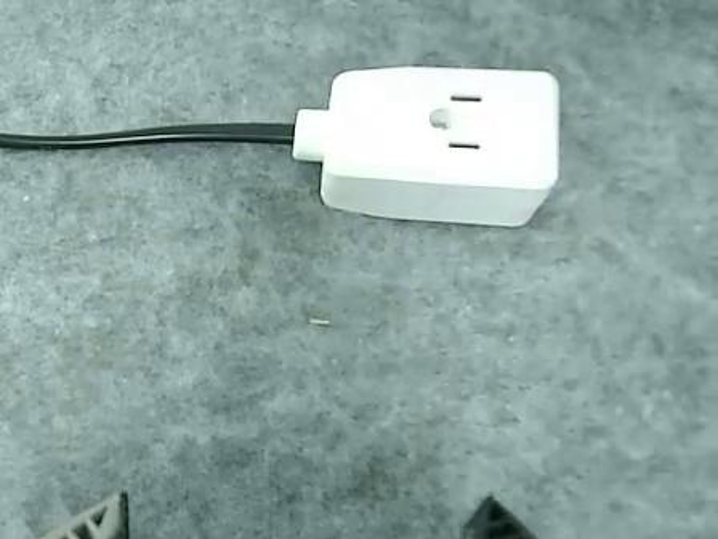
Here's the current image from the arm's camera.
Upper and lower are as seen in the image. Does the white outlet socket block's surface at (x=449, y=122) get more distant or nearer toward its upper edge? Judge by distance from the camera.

More distant.

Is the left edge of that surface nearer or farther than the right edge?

Nearer.

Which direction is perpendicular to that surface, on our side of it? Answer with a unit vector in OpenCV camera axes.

[0.09, -0.39, -0.92]

